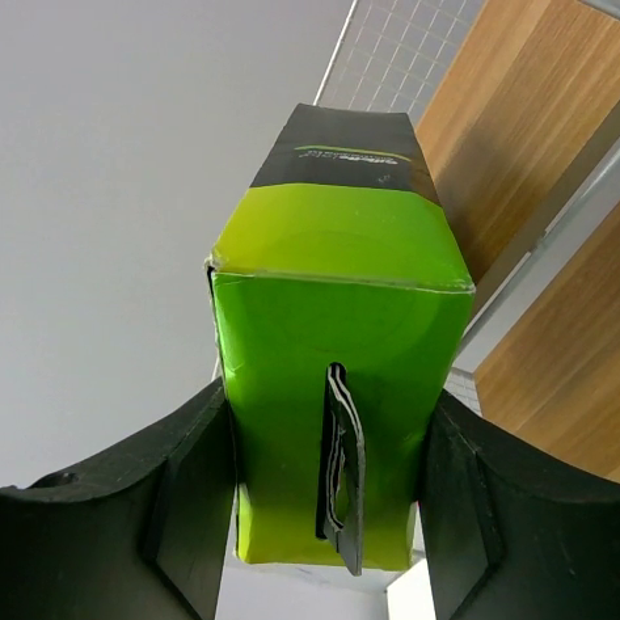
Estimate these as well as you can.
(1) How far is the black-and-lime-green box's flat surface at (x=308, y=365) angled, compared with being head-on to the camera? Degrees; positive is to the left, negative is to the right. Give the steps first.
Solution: Normal (right, down, forward): x=-0.10, y=0.53, z=-0.84
Result: 7
